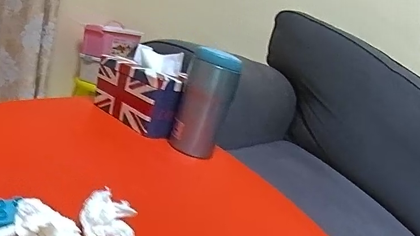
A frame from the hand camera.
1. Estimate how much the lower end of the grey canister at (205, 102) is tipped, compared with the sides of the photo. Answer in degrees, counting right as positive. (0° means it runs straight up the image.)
-19
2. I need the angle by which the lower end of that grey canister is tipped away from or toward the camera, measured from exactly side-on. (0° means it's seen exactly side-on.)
away from the camera by 10 degrees
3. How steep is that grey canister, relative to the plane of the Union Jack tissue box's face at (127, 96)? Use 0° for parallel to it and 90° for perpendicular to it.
3 degrees
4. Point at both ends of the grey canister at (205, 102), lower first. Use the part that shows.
(187, 154) and (223, 51)
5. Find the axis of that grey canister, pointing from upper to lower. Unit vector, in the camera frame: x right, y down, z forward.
[-0.35, 0.91, 0.21]
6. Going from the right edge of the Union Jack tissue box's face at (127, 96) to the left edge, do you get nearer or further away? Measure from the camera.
further away
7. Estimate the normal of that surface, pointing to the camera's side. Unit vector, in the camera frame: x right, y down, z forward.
[-0.68, -0.04, -0.74]
